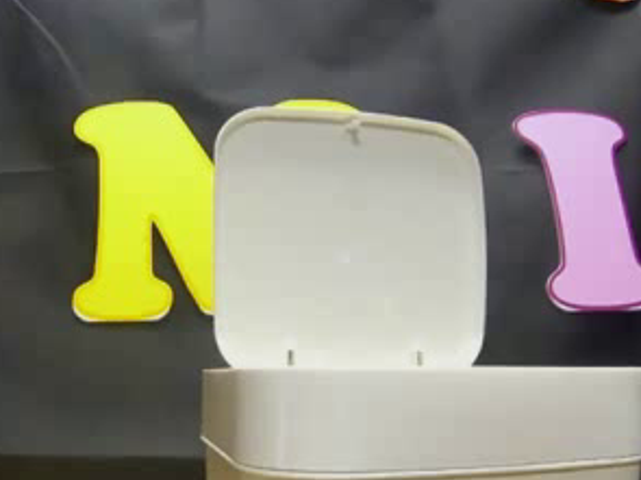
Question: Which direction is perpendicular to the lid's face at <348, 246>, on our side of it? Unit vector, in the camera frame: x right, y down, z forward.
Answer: (0.21, -0.17, -0.96)

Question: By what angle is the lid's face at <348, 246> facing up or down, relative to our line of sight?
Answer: up by 10 degrees

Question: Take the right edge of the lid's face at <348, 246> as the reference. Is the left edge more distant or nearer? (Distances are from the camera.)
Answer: nearer

